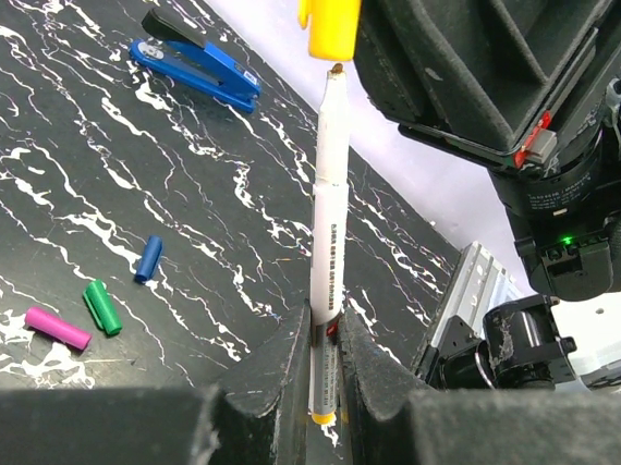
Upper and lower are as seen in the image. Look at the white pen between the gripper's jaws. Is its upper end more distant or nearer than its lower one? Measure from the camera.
nearer
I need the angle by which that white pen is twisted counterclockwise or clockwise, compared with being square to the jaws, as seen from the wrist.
clockwise by 3°
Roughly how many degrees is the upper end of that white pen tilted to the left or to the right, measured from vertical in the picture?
to the right by 3°
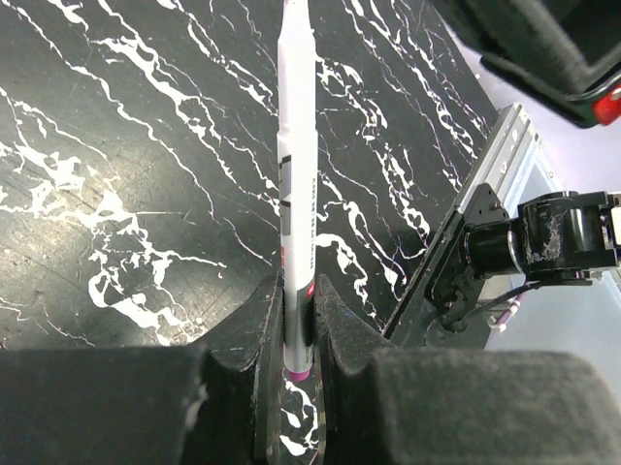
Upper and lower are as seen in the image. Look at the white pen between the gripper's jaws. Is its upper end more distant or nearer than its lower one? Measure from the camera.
nearer
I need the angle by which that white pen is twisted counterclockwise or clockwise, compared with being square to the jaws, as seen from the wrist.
clockwise by 1°
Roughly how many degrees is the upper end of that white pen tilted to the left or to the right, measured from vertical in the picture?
0°
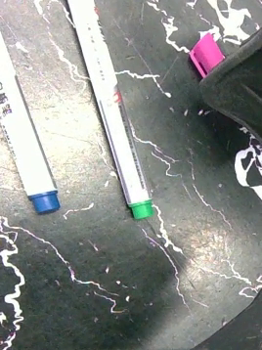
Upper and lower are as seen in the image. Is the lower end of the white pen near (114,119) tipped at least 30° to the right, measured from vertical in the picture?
no
